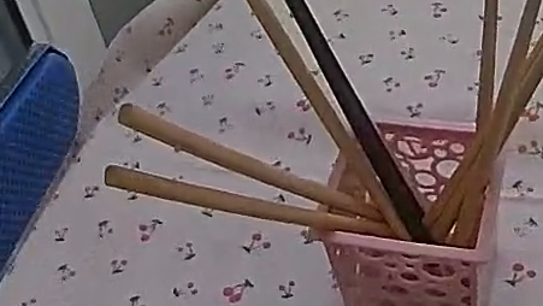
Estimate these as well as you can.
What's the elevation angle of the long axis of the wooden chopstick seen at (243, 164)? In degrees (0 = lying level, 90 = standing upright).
55°
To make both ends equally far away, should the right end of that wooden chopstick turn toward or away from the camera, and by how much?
Turn it 48° toward the camera
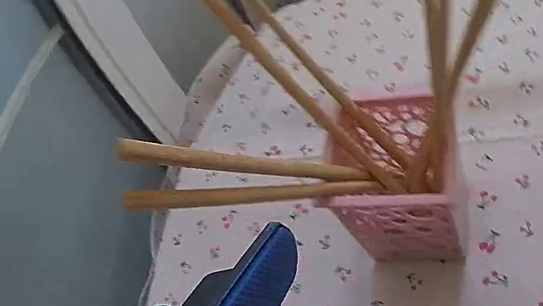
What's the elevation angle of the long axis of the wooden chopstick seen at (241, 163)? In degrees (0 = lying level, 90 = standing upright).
56°
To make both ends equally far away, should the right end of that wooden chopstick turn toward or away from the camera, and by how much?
Turn it 39° toward the camera
